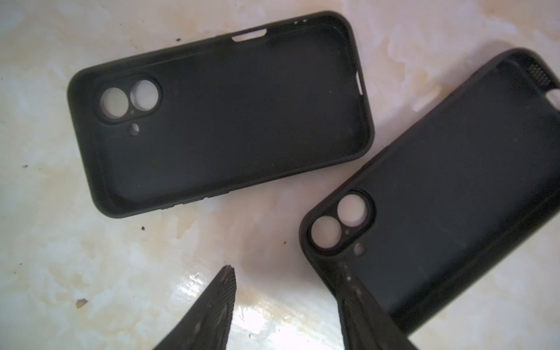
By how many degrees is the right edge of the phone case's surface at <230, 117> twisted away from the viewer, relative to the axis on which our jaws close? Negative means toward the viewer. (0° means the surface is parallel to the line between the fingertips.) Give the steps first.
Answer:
Normal (right, down, forward): (-0.05, 0.02, -1.00)
Line between the fingertips: (1.00, 0.00, 0.00)
Result: -3
